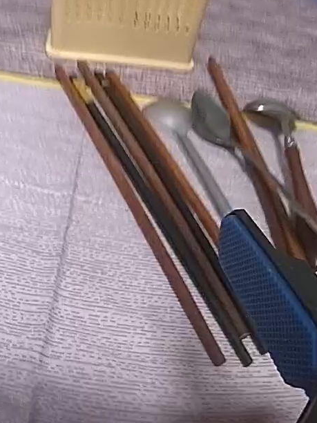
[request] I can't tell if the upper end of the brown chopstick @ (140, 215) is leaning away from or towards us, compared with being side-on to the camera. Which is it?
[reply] away
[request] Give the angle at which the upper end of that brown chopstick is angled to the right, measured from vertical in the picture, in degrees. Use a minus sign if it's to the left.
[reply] -29
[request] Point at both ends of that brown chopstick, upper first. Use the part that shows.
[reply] (56, 65) and (220, 364)
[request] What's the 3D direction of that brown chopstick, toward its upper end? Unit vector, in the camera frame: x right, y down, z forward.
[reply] (-0.42, -0.70, 0.58)
